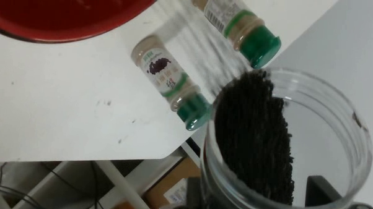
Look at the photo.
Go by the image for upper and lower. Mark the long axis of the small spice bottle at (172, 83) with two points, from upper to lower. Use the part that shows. (140, 41) and (203, 123)
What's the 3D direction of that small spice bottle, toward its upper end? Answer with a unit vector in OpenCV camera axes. [-0.59, -0.76, 0.29]
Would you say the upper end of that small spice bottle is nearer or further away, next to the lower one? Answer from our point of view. Further away
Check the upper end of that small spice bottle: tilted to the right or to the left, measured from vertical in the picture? To the left
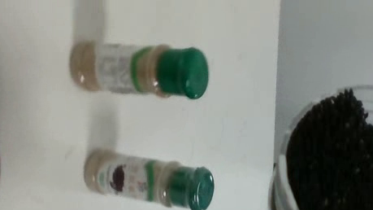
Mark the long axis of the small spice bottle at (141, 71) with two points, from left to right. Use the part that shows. (70, 65) and (208, 75)
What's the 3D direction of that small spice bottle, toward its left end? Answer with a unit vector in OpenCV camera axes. [-0.87, -0.07, 0.49]
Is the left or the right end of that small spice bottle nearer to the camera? The right end
